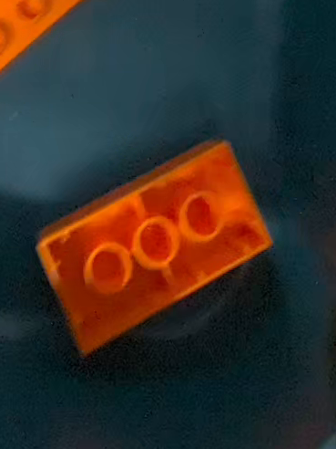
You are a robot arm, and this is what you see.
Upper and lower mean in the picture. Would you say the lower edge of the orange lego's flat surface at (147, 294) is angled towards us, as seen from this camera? No.
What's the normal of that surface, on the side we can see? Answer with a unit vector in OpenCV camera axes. [0.19, 0.18, -0.96]
